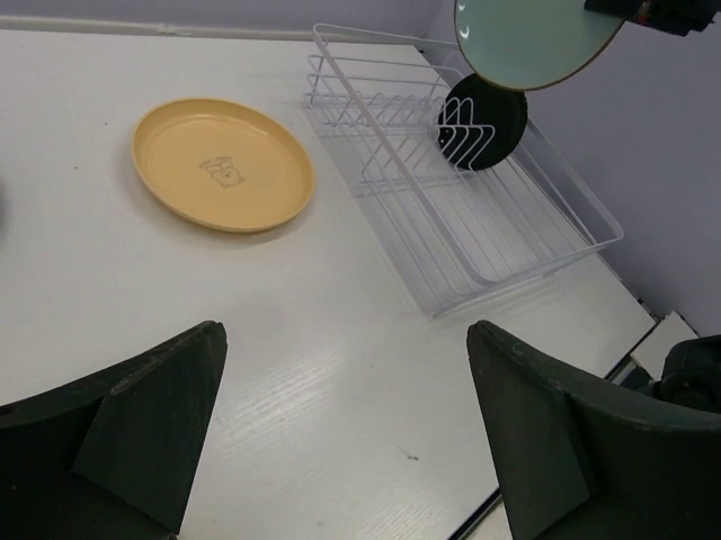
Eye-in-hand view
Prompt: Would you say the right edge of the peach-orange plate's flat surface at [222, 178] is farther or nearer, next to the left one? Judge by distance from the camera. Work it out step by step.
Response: Normal (right, down, forward): [0.41, -0.53, -0.74]
Result: farther

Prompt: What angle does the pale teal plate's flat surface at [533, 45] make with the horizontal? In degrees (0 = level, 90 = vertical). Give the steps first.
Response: Normal (right, down, forward): [-0.70, 0.12, -0.70]
Up: [0.40, -0.54, -0.74]
Result: 80 degrees

